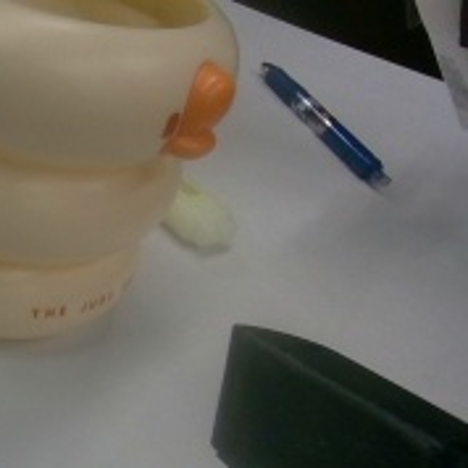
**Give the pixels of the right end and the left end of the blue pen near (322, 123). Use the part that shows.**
(384, 183) and (262, 65)

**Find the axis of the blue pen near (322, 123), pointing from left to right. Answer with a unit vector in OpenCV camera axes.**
(0.38, 0.65, -0.66)

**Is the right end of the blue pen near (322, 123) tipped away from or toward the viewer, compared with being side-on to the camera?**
toward

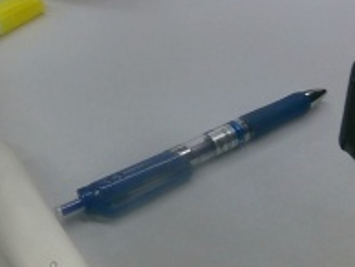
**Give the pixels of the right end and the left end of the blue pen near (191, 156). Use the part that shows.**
(323, 89) and (60, 222)

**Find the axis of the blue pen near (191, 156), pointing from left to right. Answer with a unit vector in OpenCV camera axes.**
(0.83, -0.40, 0.39)

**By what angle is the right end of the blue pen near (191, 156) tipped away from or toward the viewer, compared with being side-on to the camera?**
away by 26 degrees

